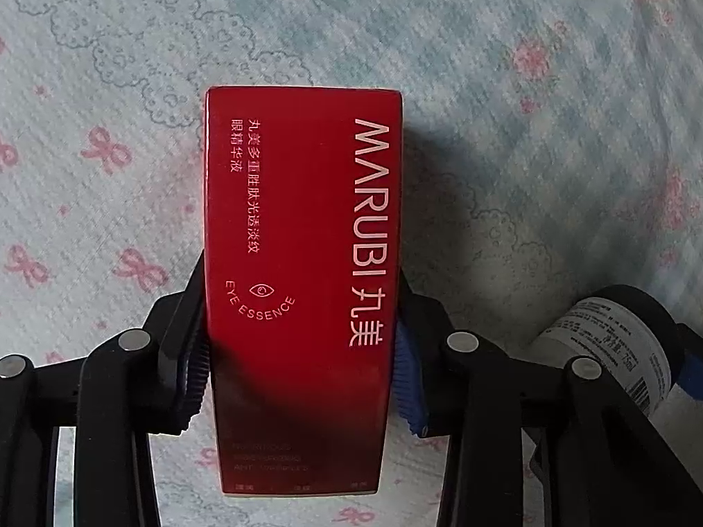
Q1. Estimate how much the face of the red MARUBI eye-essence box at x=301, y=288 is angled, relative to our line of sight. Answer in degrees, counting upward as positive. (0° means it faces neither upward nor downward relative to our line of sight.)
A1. -17

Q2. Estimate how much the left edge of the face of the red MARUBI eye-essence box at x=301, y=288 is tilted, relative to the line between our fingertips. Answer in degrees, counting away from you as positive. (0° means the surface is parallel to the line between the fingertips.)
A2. -3

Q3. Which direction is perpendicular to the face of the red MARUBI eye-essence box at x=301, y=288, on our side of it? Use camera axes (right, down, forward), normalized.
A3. x=0.17, y=0.24, z=-0.95

